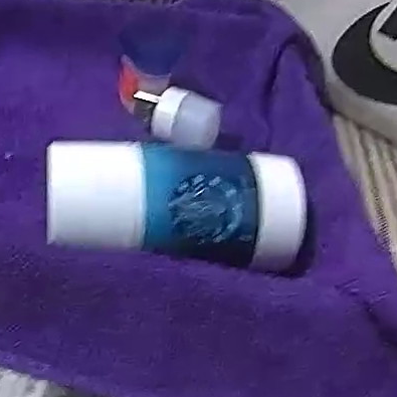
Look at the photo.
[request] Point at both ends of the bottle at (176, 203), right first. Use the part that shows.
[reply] (306, 225) and (45, 186)
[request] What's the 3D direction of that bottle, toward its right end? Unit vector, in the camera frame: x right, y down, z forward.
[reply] (0.96, 0.13, 0.25)
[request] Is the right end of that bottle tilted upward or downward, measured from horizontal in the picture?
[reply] Downward.
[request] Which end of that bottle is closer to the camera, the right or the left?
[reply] The left end.
